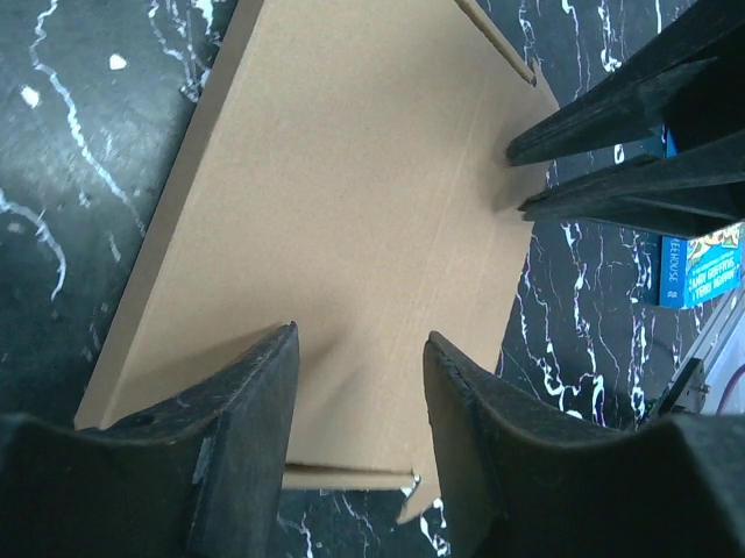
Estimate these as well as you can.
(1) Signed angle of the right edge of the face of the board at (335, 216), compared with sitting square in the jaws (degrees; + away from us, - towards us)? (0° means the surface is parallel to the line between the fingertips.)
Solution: 38
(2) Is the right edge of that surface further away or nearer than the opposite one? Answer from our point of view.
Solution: further away
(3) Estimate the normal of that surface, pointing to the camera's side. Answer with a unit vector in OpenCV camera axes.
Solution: x=0.63, y=0.09, z=-0.77
